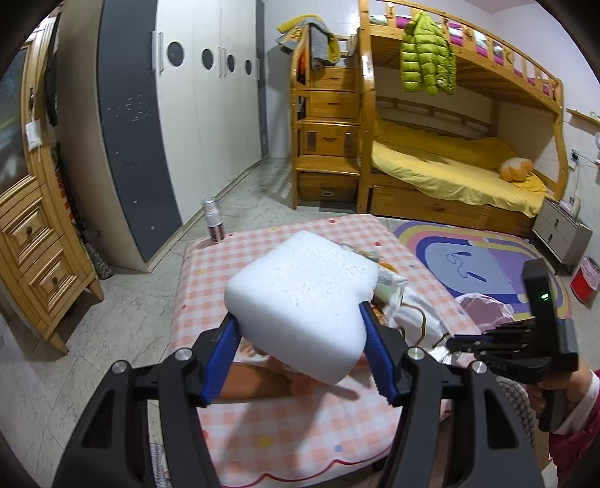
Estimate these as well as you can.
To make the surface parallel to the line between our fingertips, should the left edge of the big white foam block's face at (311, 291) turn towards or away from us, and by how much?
Turn it 14 degrees away from us.
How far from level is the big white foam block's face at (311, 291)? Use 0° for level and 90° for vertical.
15 degrees.
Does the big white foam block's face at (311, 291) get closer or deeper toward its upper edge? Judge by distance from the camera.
Deeper.
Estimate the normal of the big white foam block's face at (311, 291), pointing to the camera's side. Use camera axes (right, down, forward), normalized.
x=0.25, y=-0.82, z=-0.52
